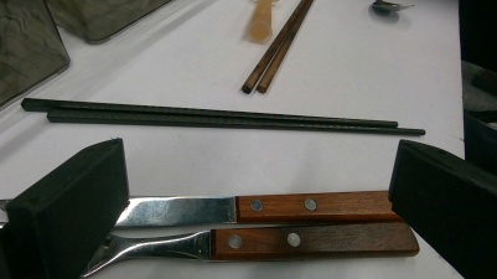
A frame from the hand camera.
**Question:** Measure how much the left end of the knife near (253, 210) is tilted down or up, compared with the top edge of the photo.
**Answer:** 2° down

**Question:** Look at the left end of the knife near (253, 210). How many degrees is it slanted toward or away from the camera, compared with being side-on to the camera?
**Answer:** 9° toward

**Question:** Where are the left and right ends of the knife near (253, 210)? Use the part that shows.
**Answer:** (117, 213) and (398, 205)

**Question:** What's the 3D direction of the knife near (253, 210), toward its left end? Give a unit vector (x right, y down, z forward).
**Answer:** x=-0.99, y=0.01, z=-0.11

